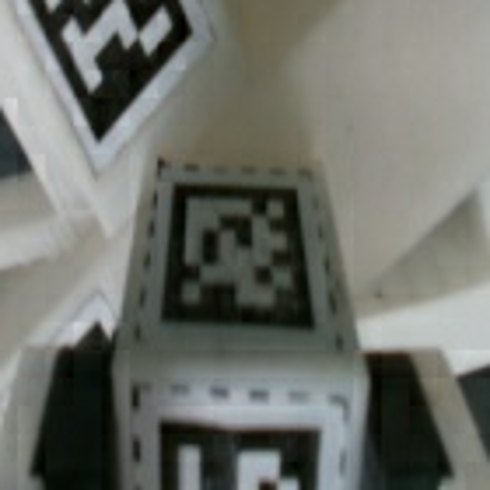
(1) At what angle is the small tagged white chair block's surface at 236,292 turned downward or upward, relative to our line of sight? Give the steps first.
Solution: Normal (right, down, forward): x=0.06, y=-0.79, z=-0.62
Result: upward by 49°
